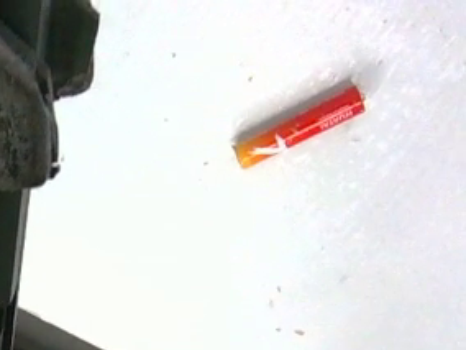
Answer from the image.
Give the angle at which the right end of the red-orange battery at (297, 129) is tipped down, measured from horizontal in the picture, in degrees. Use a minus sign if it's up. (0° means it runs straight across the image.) -27
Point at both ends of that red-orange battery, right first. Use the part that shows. (362, 96) and (238, 159)
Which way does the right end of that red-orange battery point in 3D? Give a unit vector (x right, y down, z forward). x=0.91, y=-0.41, z=-0.06
